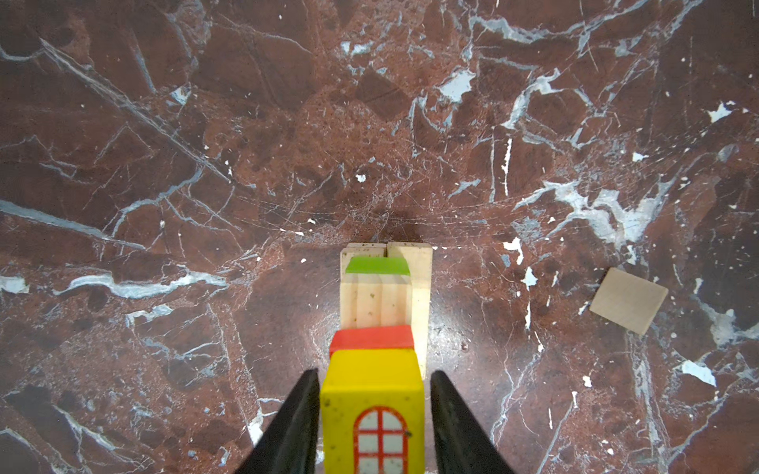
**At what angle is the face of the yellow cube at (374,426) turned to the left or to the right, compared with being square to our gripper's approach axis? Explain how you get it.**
Normal (right, down, forward): x=0.00, y=0.10, z=-0.99
Fingers: x=-0.02, y=-0.45, z=0.89
Result: left by 1°

